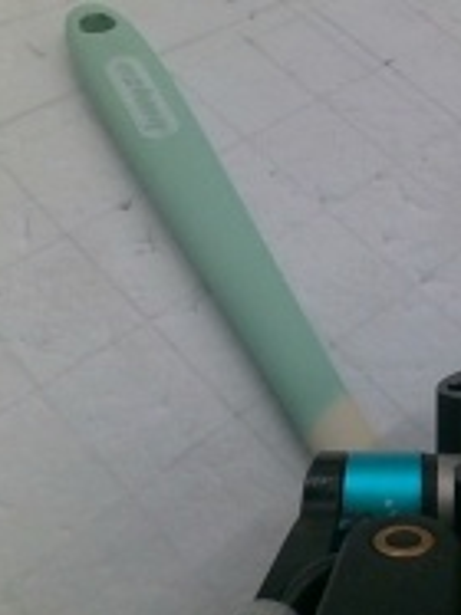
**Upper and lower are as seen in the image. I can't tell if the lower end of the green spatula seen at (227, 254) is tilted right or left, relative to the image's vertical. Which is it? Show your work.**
Ends: lower (351, 459); upper (78, 5)
Result: Right.

